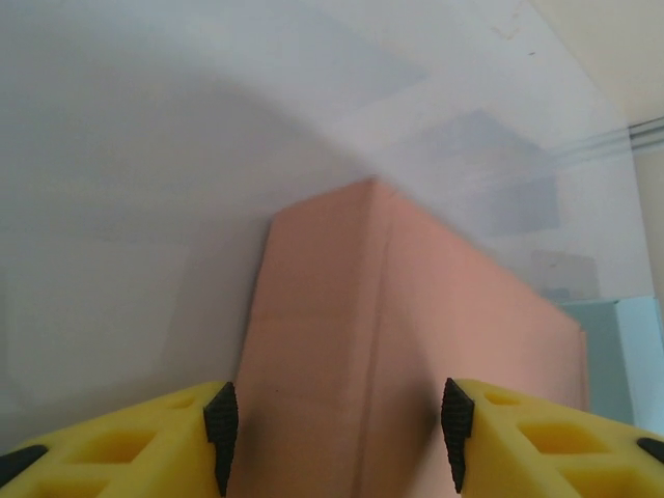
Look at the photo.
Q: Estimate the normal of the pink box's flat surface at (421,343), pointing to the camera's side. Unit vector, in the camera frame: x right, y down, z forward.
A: x=0.68, y=-0.21, z=-0.70
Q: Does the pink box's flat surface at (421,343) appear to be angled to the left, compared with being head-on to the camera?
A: no
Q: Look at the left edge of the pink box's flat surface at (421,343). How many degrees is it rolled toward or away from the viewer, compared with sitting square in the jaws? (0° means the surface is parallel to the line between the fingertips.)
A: toward the viewer by 44 degrees
